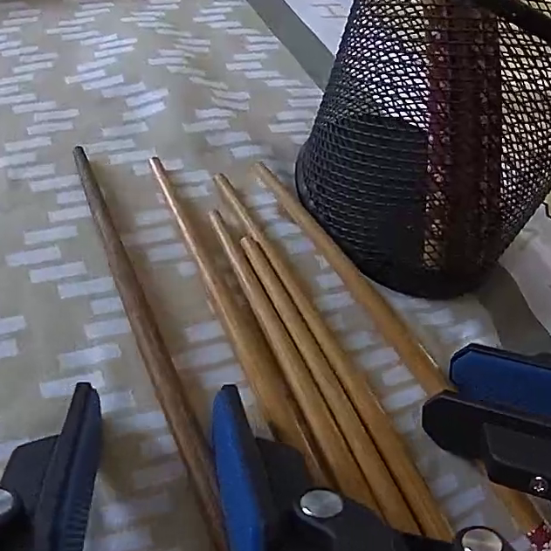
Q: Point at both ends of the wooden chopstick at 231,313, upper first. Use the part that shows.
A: 149,158 and 309,468
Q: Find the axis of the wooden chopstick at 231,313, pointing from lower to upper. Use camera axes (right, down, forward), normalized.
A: [-0.46, -0.78, 0.43]
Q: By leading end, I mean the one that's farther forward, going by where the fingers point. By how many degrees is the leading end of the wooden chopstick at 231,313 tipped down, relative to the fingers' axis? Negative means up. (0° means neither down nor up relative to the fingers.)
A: -40
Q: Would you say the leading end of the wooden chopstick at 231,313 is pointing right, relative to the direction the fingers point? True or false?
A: false
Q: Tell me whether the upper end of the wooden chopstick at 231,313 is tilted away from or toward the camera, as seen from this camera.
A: away from the camera
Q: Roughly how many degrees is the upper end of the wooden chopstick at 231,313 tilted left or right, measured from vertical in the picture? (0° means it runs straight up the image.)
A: left by 27 degrees
